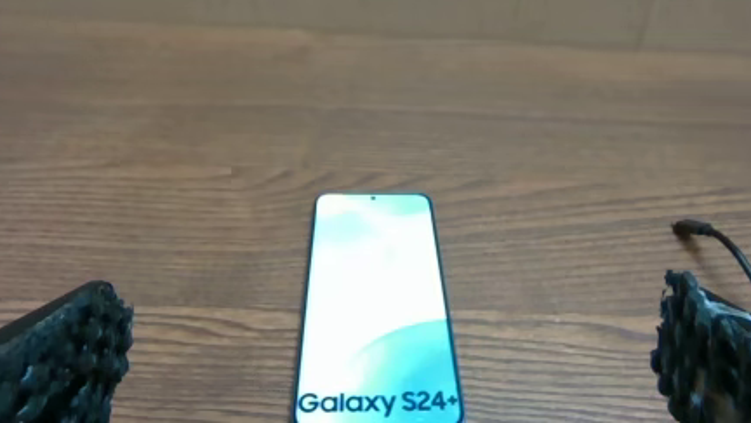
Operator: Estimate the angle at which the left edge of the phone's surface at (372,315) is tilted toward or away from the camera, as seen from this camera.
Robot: Toward by 1°.
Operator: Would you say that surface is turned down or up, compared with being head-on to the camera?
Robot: Up.
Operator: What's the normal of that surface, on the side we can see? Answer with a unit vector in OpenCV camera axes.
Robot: (0.02, -0.75, -0.66)
